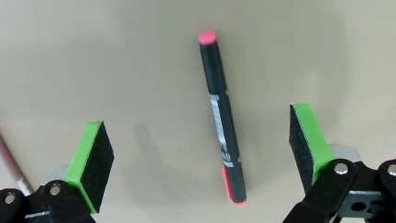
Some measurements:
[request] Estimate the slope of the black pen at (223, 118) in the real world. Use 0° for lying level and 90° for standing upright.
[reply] 1°.
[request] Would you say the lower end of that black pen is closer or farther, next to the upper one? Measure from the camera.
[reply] Farther.
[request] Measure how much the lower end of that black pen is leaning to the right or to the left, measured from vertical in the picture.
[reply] 10° to the right.
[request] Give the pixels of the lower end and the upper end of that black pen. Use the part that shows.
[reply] (238, 205) and (206, 31)
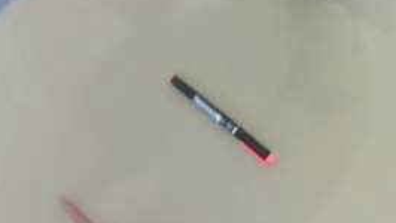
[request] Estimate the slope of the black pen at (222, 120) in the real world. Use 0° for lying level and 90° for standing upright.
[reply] 0°.
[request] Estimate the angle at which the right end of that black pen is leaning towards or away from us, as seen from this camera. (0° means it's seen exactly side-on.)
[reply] 8° towards us.
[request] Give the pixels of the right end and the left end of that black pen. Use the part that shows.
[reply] (273, 162) and (171, 77)
